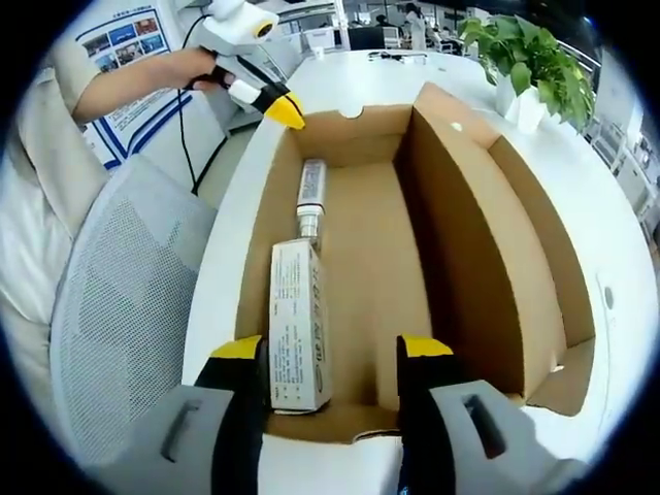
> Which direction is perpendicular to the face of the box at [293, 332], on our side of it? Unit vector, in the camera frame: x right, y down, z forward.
x=-0.15, y=-0.52, z=-0.84
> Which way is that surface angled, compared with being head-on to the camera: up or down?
Up.
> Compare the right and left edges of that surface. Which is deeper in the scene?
Left.
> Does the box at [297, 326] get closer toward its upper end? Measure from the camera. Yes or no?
No.
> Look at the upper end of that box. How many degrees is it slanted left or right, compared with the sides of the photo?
1 degree left.
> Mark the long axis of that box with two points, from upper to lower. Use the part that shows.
[297, 239] and [301, 411]
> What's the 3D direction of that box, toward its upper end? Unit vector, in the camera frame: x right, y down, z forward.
x=-0.07, y=-0.84, z=0.53
